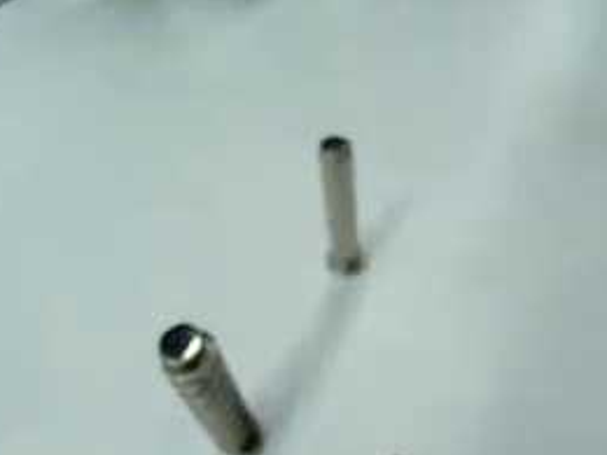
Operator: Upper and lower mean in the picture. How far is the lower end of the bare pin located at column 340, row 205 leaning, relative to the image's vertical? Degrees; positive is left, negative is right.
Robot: -5
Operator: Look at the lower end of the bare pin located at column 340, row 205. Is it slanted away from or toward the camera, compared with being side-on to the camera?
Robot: Away from the camera
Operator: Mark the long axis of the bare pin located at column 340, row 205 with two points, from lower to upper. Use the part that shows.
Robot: column 347, row 274 and column 334, row 135
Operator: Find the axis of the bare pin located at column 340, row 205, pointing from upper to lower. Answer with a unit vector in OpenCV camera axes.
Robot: [0.13, 0.73, 0.67]
